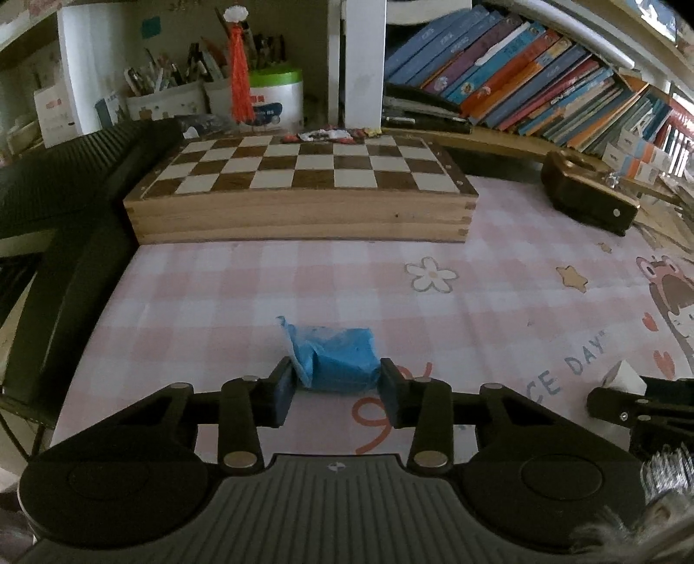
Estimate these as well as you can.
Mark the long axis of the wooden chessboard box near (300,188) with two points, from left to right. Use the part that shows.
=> (124,204) and (477,194)
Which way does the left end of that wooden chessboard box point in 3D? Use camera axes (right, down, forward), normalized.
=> (-1.00, 0.01, -0.07)
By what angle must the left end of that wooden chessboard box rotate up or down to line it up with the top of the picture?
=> Turn it up by 2°.
